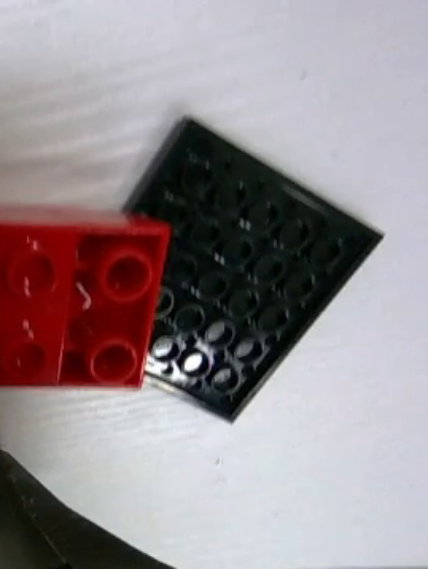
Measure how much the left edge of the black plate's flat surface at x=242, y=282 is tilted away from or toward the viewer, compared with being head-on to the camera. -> Toward by 25 deg
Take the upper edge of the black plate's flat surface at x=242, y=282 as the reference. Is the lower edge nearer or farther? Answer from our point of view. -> Farther
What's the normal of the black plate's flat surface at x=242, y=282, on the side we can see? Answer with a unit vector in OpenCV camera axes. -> [0.38, 0.27, -0.88]
